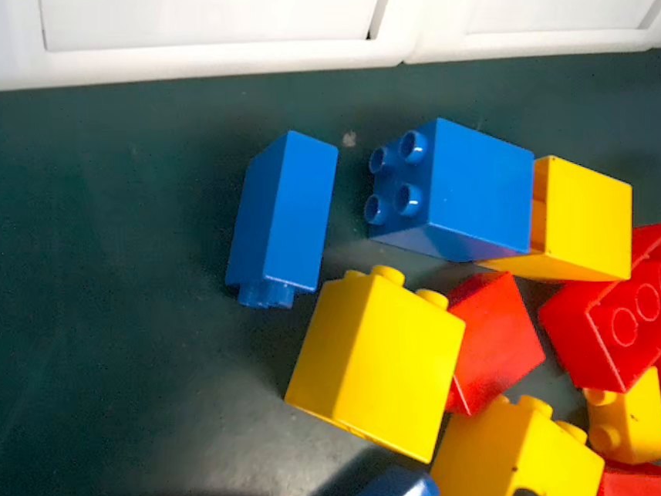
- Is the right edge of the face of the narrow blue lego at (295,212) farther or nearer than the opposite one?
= farther
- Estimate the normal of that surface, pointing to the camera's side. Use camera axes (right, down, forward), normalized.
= (0.49, -0.05, -0.87)
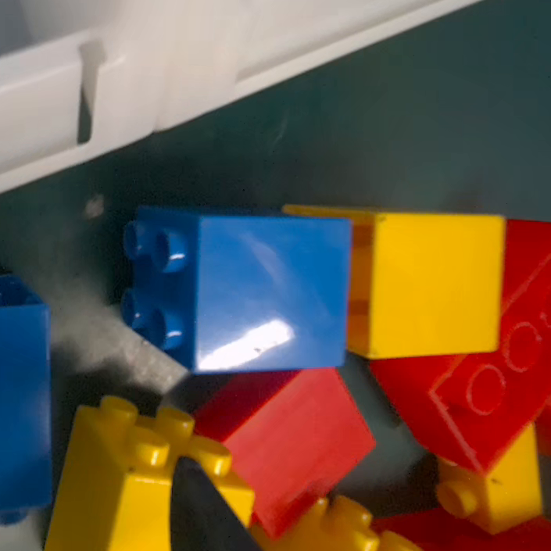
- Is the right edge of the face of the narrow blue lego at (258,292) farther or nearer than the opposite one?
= farther
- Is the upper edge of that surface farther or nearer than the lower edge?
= nearer
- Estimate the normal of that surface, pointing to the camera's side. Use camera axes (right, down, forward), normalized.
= (0.61, 0.22, -0.76)
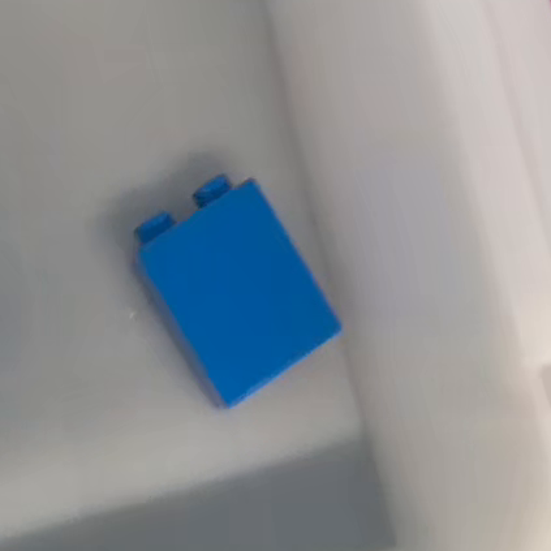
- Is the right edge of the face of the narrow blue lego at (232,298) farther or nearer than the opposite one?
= farther
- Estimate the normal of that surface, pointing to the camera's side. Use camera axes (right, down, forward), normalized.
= (0.21, -0.07, -0.97)
